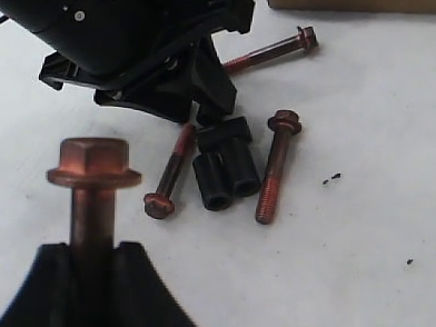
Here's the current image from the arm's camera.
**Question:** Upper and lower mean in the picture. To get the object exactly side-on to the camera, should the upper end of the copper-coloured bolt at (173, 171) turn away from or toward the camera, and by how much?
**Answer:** turn it 32 degrees toward the camera

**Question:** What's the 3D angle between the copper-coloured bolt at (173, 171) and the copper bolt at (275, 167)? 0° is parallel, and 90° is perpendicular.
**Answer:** 8 degrees

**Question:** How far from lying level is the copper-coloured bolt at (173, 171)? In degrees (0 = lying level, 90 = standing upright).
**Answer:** 6 degrees

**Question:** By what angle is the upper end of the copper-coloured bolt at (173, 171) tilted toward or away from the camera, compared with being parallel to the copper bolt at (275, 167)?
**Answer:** 7 degrees away

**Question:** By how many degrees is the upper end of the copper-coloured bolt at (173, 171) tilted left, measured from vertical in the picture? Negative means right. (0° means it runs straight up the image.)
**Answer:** -23

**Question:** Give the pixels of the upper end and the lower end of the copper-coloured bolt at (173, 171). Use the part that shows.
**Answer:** (193, 124) and (153, 218)

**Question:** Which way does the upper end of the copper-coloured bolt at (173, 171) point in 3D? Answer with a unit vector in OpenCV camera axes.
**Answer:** [0.29, -0.77, 0.57]

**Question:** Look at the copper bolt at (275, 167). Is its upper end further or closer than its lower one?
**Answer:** further

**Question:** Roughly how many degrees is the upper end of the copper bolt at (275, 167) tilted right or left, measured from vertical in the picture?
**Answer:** 13 degrees right

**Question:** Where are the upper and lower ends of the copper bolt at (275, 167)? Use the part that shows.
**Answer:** (288, 110) and (263, 224)

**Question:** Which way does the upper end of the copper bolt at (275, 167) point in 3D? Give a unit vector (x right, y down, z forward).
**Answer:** [0.24, -0.86, 0.46]

